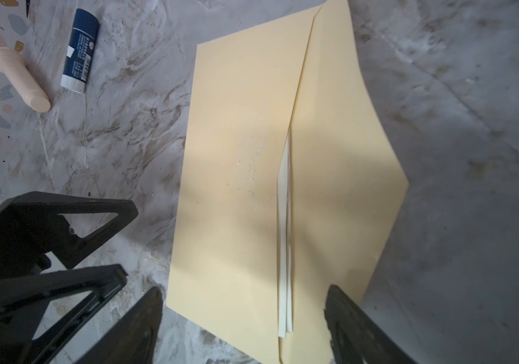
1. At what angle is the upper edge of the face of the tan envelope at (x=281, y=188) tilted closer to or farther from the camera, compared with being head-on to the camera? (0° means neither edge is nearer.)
farther by 4 degrees
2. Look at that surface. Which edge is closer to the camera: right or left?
right
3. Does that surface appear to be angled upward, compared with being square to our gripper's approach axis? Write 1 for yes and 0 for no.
1
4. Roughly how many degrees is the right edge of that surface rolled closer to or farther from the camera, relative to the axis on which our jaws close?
closer by 30 degrees
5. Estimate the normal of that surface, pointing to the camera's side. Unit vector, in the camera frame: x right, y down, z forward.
x=-0.43, y=-0.09, z=-0.90
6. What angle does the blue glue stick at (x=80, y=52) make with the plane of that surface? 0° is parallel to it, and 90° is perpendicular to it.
1 degree
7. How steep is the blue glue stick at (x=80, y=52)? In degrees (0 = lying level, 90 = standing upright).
1 degree
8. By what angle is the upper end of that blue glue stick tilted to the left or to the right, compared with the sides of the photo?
right by 12 degrees
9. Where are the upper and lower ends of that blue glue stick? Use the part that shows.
(x=88, y=12) and (x=72, y=90)
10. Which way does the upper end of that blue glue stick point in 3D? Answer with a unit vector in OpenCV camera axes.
x=0.28, y=-0.96, z=-0.06
